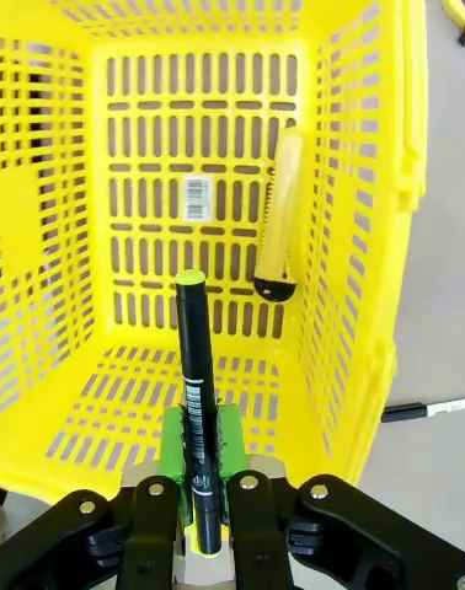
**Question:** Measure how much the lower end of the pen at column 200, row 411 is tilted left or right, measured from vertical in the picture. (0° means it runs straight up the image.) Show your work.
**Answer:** Ends: lower column 208, row 554; upper column 191, row 269
Result: 4° right

